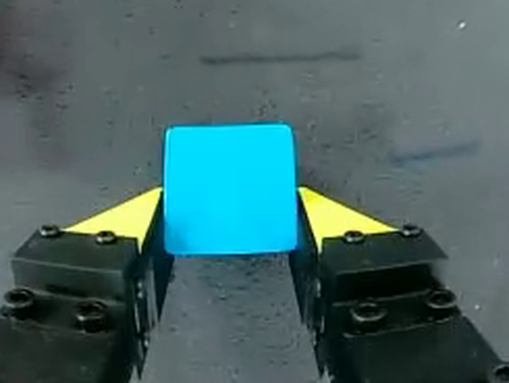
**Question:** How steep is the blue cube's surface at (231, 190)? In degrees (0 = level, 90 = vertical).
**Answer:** 5°.

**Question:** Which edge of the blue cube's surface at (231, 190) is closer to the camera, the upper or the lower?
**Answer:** The lower edge.

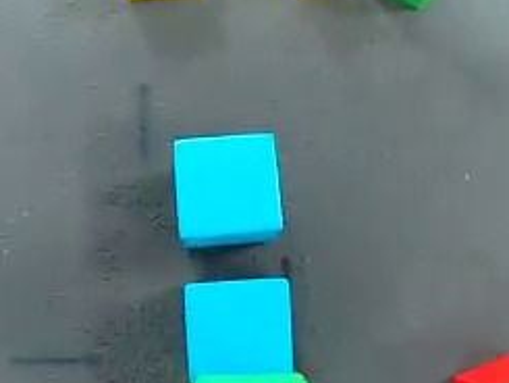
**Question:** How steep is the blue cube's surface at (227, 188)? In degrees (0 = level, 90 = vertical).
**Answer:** 1°.

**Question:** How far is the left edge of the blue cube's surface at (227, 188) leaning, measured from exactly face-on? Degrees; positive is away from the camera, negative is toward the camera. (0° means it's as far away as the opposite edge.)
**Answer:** 0

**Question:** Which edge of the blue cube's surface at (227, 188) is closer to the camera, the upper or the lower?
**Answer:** The lower edge.

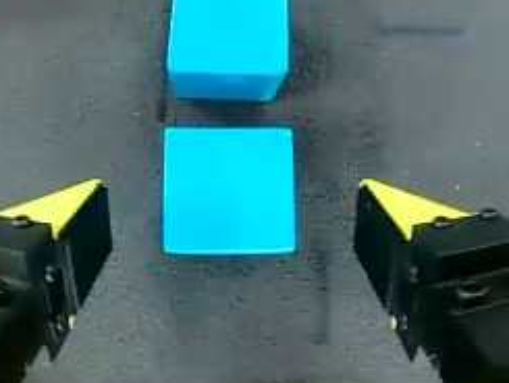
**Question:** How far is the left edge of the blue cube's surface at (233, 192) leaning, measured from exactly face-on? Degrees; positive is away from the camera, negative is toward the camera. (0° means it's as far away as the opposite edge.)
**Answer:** -3

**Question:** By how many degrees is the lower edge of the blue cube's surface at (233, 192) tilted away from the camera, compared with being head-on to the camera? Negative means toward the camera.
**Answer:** 1

